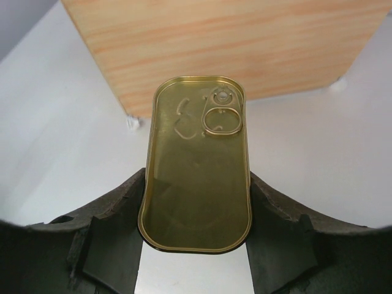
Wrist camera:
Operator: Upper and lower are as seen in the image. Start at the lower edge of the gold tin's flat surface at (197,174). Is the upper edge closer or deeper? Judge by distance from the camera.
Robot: Deeper
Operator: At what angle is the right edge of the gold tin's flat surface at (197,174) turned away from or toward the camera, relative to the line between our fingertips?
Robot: 6 degrees toward
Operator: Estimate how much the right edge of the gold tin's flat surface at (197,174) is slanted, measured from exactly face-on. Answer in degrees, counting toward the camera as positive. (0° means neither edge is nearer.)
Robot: 6
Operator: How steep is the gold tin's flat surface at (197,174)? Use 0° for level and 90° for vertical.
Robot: 3 degrees
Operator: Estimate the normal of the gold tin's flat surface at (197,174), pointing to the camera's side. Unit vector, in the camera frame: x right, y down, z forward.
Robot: [-0.10, -0.44, -0.89]
